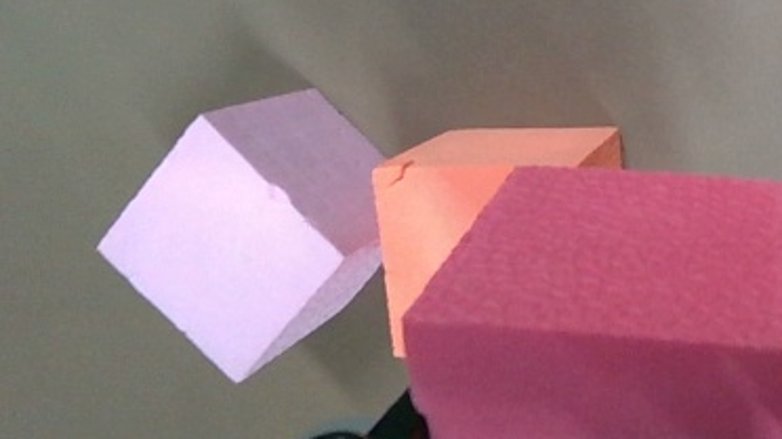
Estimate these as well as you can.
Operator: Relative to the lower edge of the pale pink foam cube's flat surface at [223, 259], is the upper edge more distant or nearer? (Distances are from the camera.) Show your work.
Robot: Normal (right, down, forward): [-0.45, 0.27, -0.85]
Result: Nearer.
